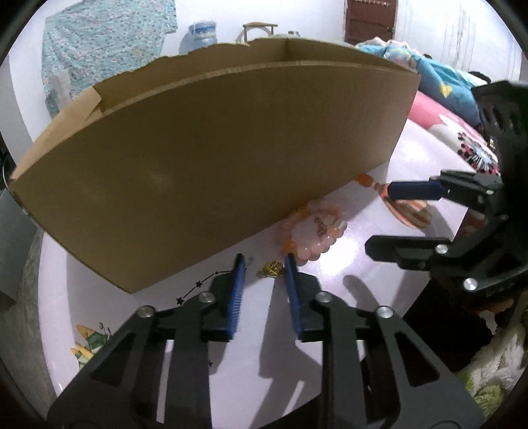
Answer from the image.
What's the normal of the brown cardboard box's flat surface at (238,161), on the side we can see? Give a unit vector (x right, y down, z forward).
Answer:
x=0.52, y=0.71, z=-0.48
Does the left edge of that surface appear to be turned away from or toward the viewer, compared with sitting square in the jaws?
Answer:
Toward the viewer.
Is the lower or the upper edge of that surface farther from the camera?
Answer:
The lower edge.
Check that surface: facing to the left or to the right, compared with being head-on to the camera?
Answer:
To the right.
